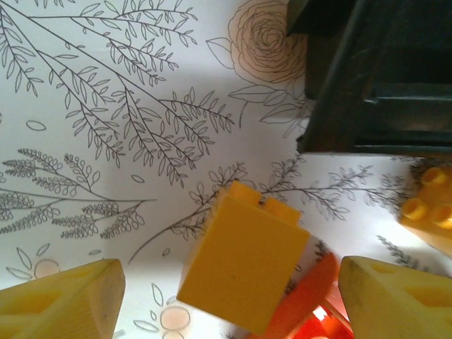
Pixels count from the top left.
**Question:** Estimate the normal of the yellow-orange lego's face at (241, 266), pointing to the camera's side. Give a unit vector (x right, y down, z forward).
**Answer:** (0.05, 0.08, -1.00)

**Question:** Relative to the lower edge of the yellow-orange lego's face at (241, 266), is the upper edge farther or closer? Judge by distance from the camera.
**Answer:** closer

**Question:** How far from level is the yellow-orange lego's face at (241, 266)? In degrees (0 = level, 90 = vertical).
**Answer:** 3°

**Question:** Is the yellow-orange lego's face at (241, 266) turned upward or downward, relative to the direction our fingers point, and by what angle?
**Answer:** up by 22°

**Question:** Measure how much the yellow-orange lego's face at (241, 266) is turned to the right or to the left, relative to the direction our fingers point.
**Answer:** right by 4°

